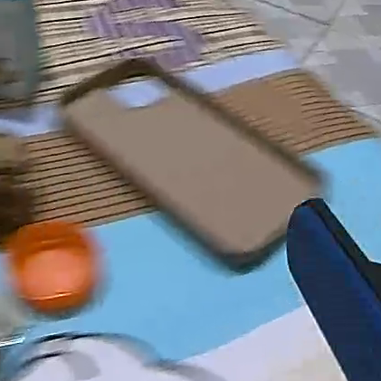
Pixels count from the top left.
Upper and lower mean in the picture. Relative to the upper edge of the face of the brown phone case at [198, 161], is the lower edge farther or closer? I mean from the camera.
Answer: Closer.
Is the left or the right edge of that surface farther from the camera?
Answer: Right.
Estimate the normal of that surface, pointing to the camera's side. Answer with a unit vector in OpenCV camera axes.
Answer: [0.11, -0.69, -0.72]
